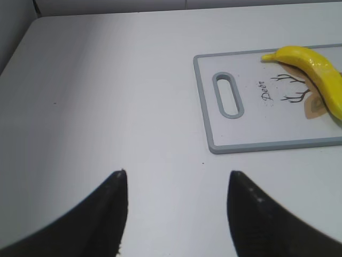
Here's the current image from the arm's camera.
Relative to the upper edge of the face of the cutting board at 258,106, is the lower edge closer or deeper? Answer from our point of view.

Closer.

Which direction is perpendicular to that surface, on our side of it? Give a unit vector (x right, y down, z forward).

x=-0.05, y=-0.61, z=-0.79

